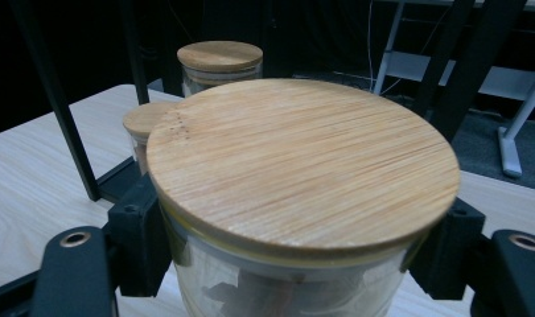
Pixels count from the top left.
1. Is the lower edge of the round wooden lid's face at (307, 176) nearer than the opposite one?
yes
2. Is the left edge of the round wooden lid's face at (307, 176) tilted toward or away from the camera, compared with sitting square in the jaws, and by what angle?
1° toward
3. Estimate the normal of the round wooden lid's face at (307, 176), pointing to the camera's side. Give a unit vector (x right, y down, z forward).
x=0.06, y=-0.79, z=-0.61
